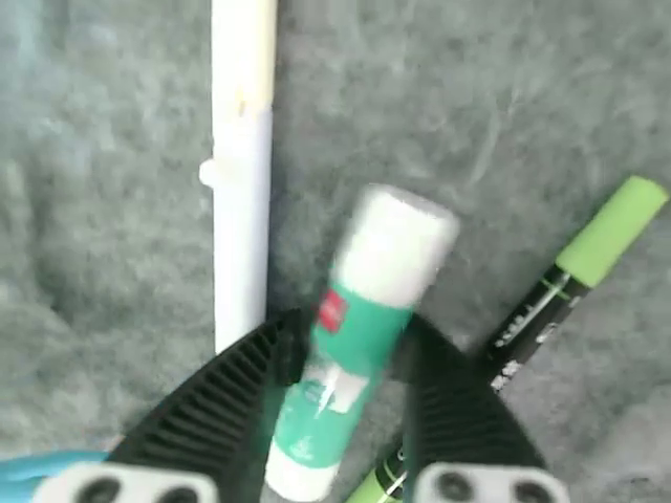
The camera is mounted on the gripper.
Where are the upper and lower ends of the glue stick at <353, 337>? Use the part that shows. <413, 194> and <286, 498>
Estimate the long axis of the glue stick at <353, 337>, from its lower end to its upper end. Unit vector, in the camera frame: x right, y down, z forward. [0.33, -0.88, -0.33]
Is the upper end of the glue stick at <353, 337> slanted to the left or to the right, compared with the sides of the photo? Right.
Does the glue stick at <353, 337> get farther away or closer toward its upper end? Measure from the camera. Closer.
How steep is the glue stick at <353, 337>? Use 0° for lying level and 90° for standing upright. 0 degrees.
